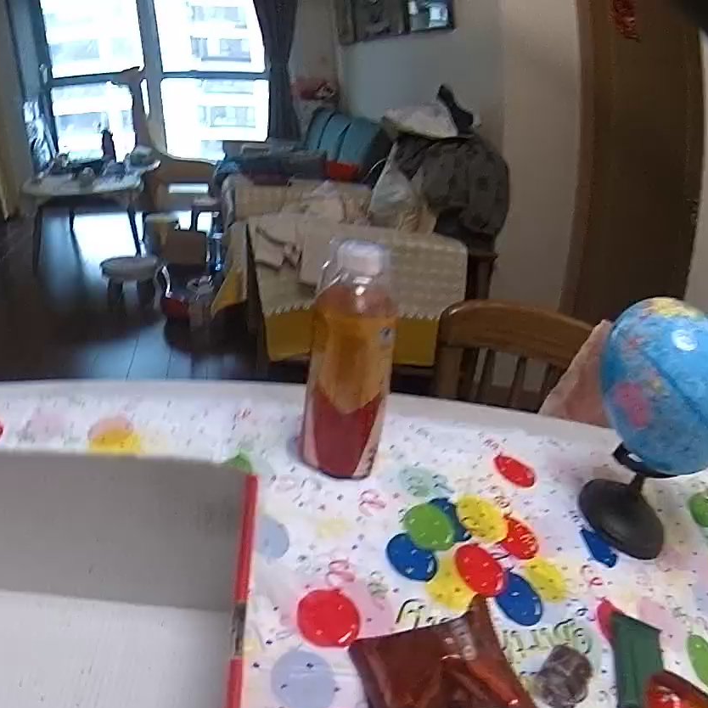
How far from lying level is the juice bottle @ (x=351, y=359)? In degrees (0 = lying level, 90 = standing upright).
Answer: 82°
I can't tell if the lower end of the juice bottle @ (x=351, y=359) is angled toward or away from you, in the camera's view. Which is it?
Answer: away
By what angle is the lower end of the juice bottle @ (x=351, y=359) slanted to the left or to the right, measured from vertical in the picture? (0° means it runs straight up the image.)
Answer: 5° left
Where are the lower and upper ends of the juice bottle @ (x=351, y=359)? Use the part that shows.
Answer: (x=338, y=477) and (x=358, y=240)
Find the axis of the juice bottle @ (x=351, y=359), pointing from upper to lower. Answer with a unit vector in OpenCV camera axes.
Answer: (-0.12, 0.96, 0.27)
